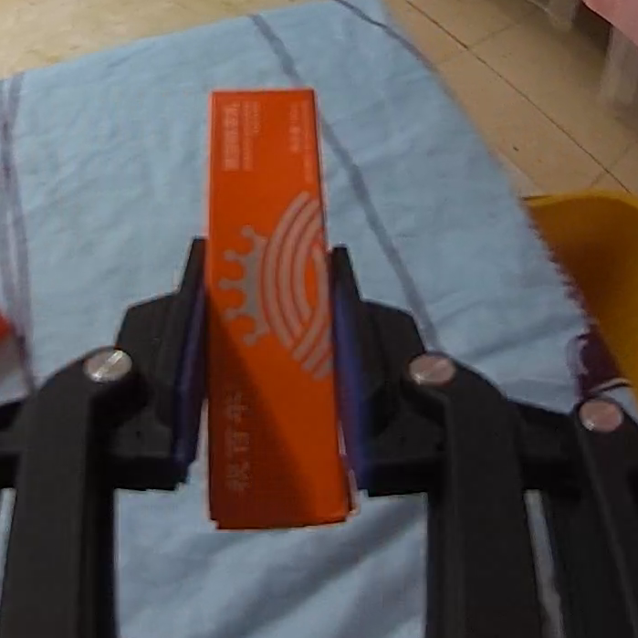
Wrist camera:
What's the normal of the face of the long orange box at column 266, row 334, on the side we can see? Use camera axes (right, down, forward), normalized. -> [0.10, -0.22, -0.97]
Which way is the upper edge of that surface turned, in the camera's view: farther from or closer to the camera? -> farther from the camera
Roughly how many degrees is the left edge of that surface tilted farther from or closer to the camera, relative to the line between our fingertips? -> 0°
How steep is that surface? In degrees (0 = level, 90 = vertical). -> 10°
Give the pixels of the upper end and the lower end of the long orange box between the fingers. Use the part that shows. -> column 258, row 89 and column 275, row 530
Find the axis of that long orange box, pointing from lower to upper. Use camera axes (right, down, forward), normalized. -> [-0.07, -0.97, 0.22]
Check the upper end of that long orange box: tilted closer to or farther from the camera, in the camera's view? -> farther from the camera
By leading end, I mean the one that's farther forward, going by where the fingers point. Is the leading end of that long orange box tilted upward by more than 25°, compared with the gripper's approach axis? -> yep
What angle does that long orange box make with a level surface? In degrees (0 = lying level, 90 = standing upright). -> 10°
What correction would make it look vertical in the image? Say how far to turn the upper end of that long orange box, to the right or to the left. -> turn it 2° to the right
